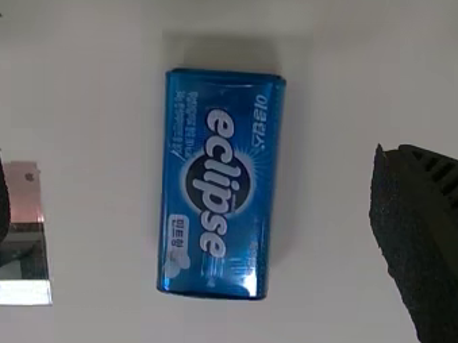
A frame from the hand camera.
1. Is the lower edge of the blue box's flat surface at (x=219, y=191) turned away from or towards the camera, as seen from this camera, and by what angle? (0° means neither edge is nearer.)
14 deg away
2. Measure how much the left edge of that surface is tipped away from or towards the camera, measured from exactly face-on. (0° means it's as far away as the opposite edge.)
4 deg away
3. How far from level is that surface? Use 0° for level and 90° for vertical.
3 deg
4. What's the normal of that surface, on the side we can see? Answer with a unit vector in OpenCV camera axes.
x=-0.05, y=0.21, z=-0.98
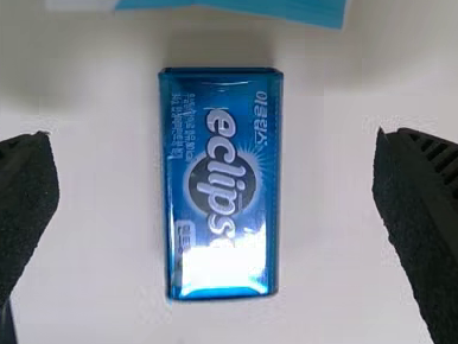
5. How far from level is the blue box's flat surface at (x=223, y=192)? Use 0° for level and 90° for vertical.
3 deg
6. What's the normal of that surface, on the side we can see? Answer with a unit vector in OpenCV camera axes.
x=0.05, y=0.29, z=-0.96
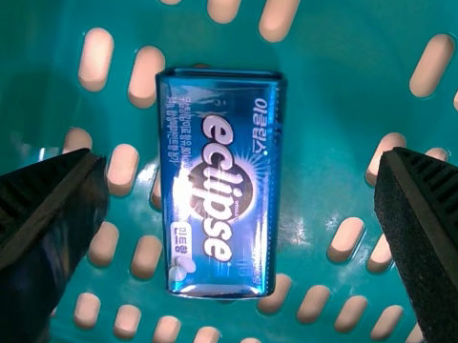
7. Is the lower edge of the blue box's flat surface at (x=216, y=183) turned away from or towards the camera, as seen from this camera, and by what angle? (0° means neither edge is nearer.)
23 deg away
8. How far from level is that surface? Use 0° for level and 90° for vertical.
4 deg
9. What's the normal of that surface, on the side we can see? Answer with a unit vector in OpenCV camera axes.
x=-0.09, y=0.36, z=-0.93
